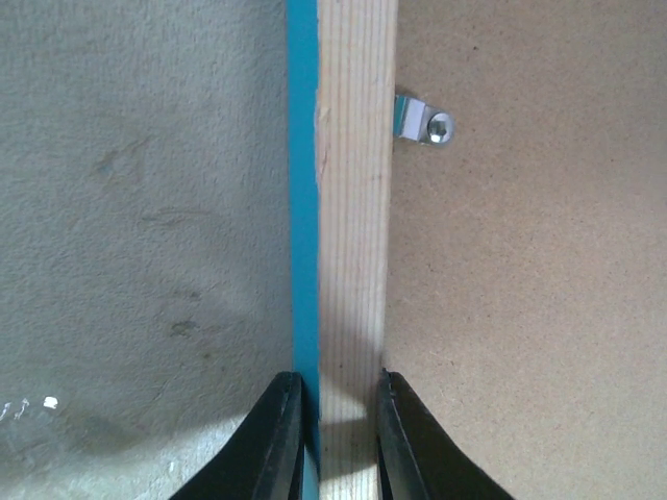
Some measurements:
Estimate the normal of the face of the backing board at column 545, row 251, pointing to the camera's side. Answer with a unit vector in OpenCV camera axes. (0.36, 0.23, -0.90)
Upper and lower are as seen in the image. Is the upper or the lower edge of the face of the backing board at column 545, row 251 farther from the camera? the lower edge
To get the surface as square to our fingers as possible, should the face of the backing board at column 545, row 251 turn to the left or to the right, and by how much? turn it 23 degrees to the left
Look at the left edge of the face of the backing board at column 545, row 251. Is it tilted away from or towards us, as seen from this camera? towards us
